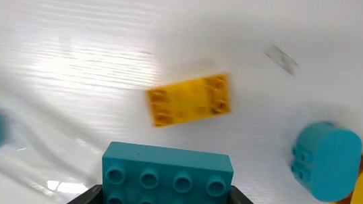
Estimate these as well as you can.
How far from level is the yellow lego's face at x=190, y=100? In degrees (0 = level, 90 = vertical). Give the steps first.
Normal (right, down, forward): (0.06, 0.09, -0.99)
Up: (0.05, 0.12, -0.99)
Result: 2 deg
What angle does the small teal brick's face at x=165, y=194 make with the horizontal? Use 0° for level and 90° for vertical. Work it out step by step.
Normal (right, down, forward): (-0.02, 0.18, -0.98)
Up: (0.05, 0.12, -0.99)
Result: 5 deg
